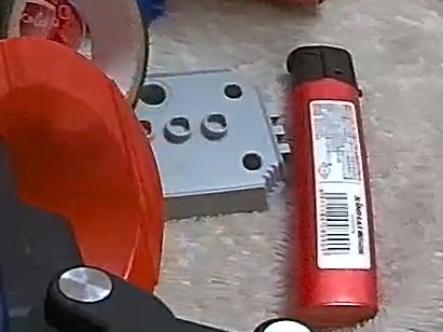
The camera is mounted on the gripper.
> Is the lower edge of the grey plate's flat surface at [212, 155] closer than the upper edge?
Yes.
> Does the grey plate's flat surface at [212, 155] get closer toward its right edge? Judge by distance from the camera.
No.
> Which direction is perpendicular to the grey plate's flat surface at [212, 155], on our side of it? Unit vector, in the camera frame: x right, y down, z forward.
x=0.19, y=-0.58, z=-0.79
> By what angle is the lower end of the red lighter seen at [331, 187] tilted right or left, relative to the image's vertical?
3 degrees right.
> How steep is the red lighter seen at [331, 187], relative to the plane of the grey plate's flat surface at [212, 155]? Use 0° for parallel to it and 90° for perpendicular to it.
1 degree.
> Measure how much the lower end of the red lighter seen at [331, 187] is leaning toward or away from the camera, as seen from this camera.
36 degrees toward.
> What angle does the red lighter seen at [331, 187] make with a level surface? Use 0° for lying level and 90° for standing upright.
0 degrees.
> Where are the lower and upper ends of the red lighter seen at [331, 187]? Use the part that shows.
[334, 330] and [317, 44]
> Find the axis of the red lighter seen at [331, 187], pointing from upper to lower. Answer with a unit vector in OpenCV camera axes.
x=-0.02, y=0.80, z=-0.60
